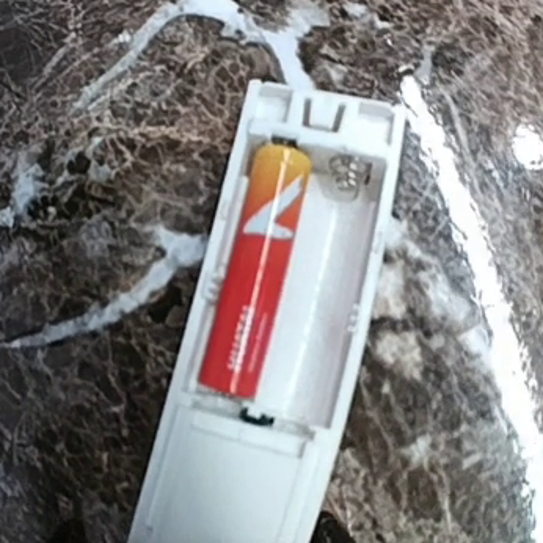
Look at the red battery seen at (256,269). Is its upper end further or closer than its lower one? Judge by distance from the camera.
Further.
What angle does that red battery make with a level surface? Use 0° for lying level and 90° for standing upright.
0°.
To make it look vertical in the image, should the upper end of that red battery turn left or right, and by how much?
Turn it 14° left.
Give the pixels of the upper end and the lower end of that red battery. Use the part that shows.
(285,145) and (224,393)
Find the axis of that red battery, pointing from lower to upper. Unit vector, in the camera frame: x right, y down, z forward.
x=0.23, y=-0.96, z=0.16
